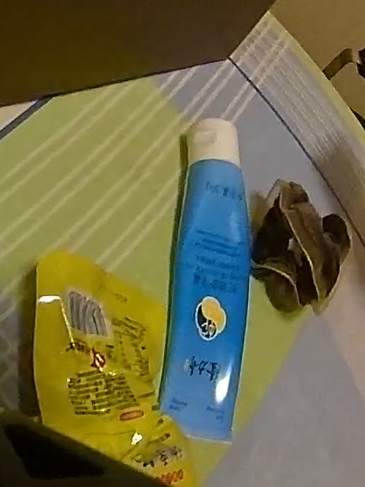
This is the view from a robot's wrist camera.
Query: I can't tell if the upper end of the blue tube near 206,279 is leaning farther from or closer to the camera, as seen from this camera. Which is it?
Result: farther from the camera
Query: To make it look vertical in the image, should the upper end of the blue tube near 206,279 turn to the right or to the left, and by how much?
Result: turn it to the left by 5°
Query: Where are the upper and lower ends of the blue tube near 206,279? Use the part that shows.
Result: 208,118 and 181,438
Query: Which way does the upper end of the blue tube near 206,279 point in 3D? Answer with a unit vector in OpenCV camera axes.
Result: x=0.07, y=-0.96, z=0.26
